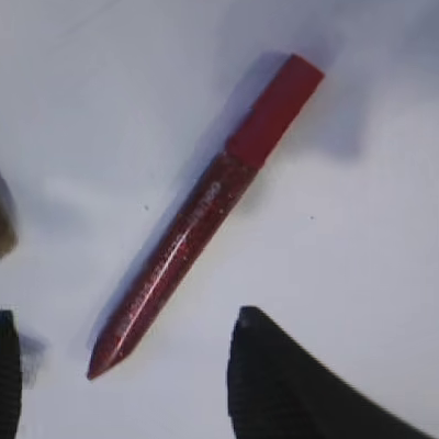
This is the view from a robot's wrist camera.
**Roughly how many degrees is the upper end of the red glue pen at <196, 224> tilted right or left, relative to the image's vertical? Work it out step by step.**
Ends: upper <309, 63>; lower <89, 378>
Result: right by 35 deg

